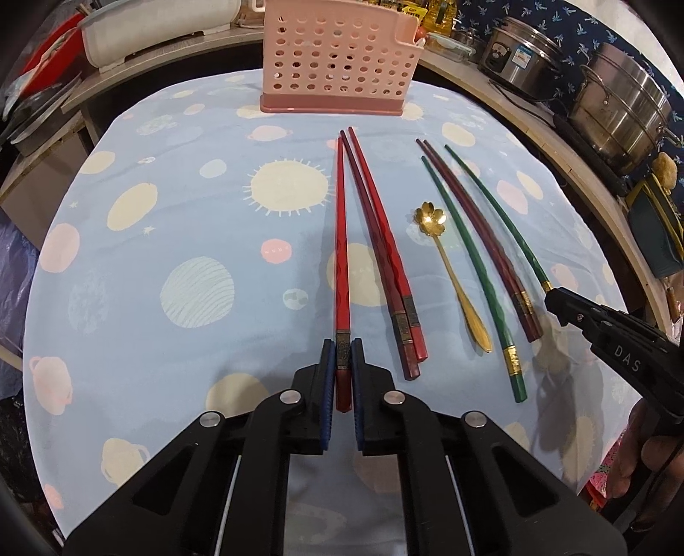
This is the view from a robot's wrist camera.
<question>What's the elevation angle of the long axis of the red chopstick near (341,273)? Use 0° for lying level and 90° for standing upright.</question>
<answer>6°</answer>
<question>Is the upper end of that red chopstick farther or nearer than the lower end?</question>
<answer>Farther</answer>
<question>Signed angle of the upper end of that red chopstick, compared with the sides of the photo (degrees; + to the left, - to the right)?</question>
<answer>1</answer>
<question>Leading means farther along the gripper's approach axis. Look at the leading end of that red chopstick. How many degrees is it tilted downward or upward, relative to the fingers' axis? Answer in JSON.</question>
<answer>{"direction": "up", "degrees": 40}</answer>
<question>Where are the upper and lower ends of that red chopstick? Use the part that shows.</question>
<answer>(339,133) and (343,412)</answer>
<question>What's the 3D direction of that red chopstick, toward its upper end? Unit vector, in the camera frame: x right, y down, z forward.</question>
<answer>[-0.01, -0.82, 0.57]</answer>
